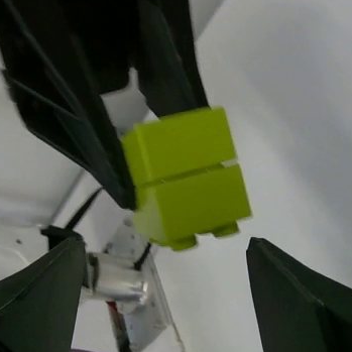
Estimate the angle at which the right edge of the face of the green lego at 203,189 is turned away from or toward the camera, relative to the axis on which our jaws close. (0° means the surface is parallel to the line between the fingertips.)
13 degrees away from the camera
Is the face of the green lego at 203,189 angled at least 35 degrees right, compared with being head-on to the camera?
no
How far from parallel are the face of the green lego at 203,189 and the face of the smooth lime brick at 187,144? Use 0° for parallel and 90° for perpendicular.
2 degrees
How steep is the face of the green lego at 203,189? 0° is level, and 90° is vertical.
67 degrees
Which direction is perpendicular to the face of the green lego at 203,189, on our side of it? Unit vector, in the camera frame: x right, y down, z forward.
x=0.24, y=-0.03, z=-0.97
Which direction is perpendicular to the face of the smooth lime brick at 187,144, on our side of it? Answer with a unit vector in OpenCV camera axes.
x=0.26, y=-0.05, z=-0.96
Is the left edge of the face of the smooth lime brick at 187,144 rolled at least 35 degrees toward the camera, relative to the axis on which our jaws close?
no
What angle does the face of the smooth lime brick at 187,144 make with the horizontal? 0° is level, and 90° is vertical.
68 degrees
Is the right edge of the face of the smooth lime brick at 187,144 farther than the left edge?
yes
